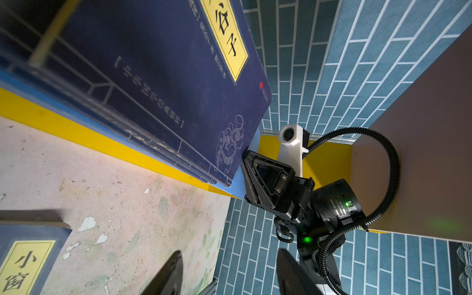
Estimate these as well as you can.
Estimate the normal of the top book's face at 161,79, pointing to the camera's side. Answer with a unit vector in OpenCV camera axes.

(0.85, 0.19, -0.49)

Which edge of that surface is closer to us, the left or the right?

the left edge

